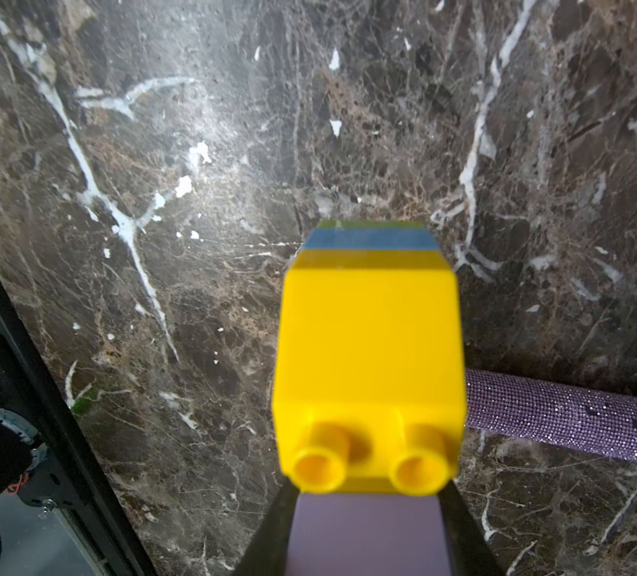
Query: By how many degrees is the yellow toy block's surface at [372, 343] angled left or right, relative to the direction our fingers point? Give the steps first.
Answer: Normal (right, down, forward): [-0.12, -0.34, -0.93]
Fingers: [0.13, -0.43, 0.90]
Result: right by 1°
